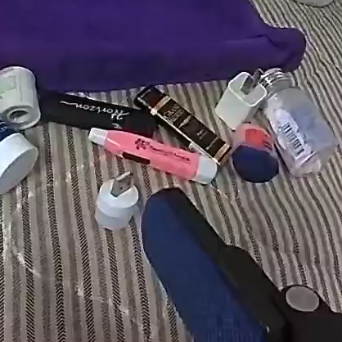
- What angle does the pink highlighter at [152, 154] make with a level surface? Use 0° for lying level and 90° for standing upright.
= 1°.
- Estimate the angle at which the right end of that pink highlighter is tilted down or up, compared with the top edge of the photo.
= 18° down.
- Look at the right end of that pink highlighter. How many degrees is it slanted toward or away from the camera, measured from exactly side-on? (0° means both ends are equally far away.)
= 7° away from the camera.
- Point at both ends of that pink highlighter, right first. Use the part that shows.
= [216, 174] and [88, 133]
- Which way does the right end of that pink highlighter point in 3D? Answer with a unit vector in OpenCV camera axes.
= (0.94, 0.31, 0.16)
